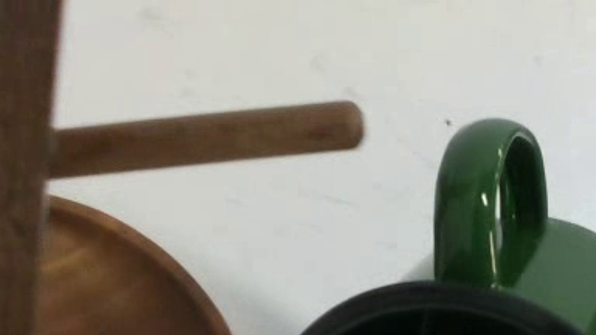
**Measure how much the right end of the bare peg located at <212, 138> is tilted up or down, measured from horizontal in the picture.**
Up by 6 degrees

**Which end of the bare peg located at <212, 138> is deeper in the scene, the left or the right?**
The left end

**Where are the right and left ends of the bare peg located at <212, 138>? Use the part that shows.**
<364, 122> and <46, 157>

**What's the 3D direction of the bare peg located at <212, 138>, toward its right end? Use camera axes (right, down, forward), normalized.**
[0.98, -0.14, -0.13]

